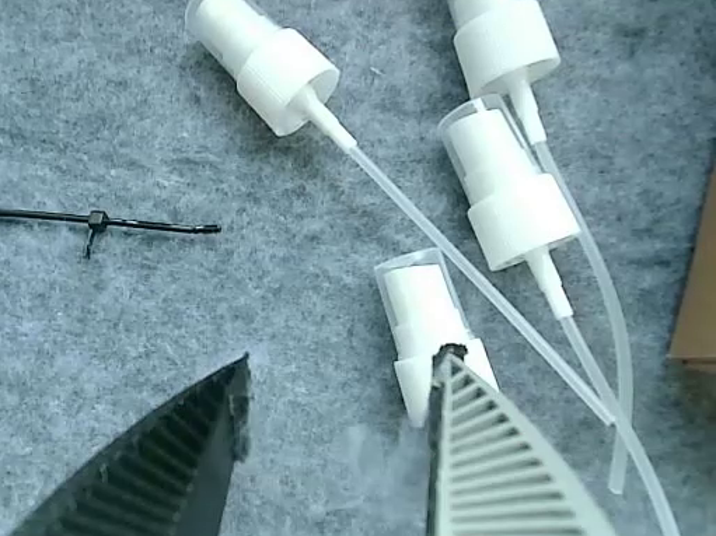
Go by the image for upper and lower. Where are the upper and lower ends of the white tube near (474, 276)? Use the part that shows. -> (350, 146) and (613, 421)
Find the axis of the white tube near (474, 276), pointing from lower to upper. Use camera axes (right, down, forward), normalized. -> (-0.67, -0.74, 0.09)
